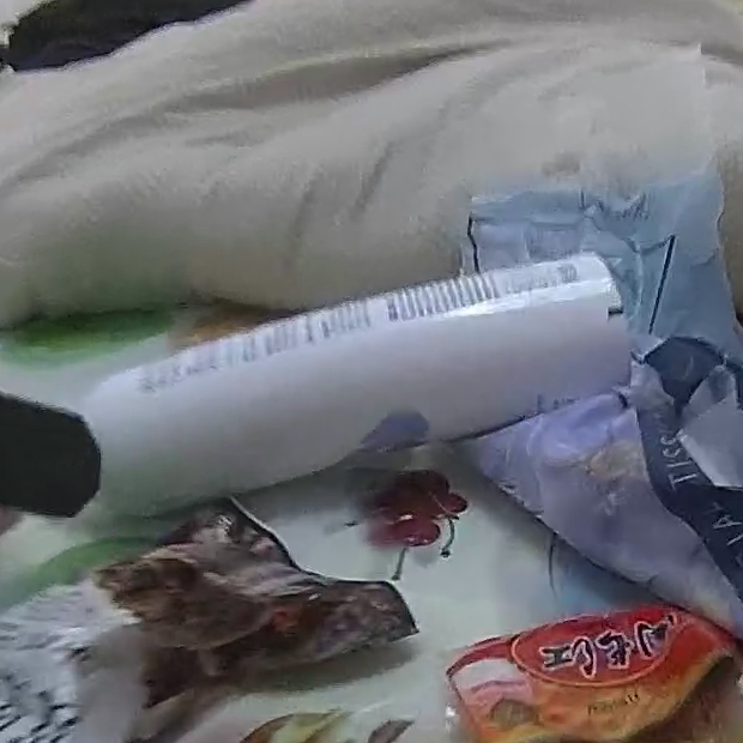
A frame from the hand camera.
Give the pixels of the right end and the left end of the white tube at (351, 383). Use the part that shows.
(622, 311) and (86, 472)
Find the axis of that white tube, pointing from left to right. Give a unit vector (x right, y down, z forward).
(0.96, -0.28, -0.04)
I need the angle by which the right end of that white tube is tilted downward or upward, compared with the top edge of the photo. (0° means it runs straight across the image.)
Upward by 17 deg.
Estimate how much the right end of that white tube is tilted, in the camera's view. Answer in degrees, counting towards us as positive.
4
